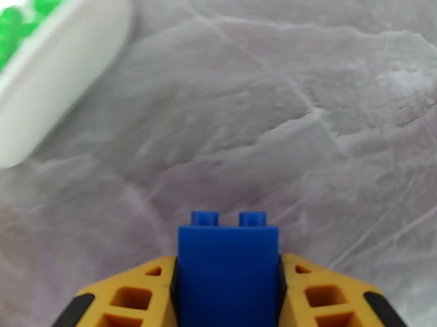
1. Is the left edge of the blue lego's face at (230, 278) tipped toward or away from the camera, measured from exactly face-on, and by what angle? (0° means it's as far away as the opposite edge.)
away from the camera by 1°
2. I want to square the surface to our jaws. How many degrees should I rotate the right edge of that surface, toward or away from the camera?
turn it away from the camera by 1°
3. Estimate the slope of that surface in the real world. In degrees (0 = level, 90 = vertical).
5°
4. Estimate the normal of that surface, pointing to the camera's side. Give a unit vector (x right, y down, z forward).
(-0.05, -0.22, -0.97)
